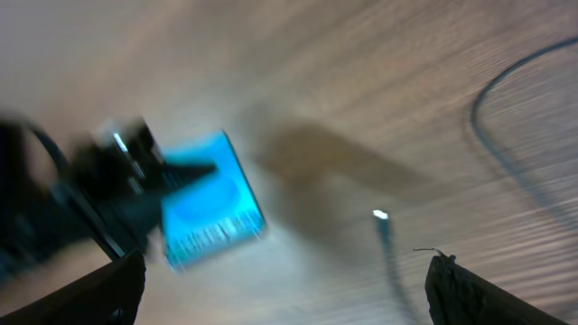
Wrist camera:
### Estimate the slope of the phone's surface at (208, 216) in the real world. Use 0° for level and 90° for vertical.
48 degrees

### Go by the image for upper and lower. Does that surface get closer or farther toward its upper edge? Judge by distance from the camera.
Farther

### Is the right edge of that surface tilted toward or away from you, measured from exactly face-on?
Toward

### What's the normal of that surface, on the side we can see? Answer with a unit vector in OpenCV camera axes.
[-0.20, -0.77, -0.60]

